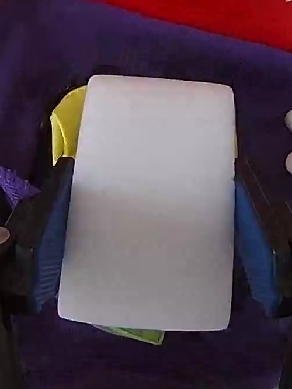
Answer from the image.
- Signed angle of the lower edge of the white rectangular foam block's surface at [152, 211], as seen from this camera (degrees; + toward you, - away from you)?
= 2
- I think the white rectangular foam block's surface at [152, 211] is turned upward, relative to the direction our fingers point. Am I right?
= yes
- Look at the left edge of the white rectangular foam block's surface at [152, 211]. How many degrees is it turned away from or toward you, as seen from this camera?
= toward by 2 degrees
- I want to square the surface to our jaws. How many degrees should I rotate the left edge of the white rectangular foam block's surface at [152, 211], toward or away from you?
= turn it away from me by 1 degree
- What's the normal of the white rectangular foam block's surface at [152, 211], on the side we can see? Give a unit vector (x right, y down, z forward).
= x=0.01, y=-0.08, z=-1.00
